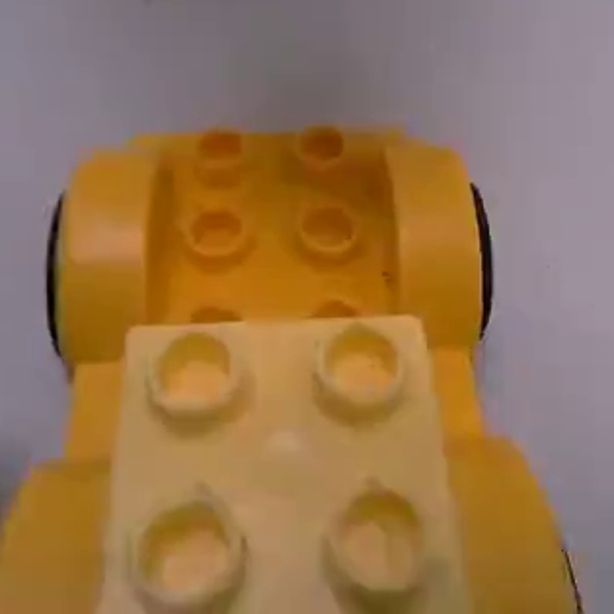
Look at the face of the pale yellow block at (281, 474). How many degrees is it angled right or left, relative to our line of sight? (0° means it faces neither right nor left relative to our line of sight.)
1 deg left
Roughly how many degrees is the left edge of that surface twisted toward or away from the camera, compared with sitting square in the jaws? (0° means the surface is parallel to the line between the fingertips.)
3 deg toward the camera
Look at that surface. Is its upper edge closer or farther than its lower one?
Farther
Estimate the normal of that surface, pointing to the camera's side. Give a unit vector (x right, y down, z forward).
[0.01, -0.54, -0.84]
